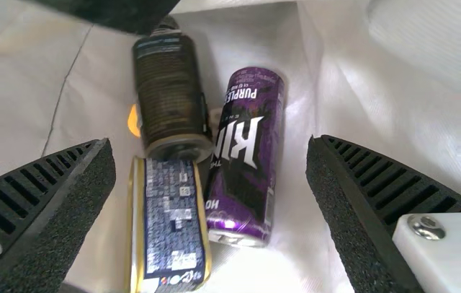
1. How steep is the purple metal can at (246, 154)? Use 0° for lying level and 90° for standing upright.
1 degree
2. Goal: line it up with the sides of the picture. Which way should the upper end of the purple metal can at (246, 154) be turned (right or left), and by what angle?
Turn it left by 6 degrees
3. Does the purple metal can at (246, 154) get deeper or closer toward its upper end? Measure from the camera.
Deeper
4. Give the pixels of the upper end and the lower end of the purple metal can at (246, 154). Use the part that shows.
(255, 67) and (236, 245)
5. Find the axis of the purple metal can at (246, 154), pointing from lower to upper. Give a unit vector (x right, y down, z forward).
x=0.12, y=-0.91, z=0.40
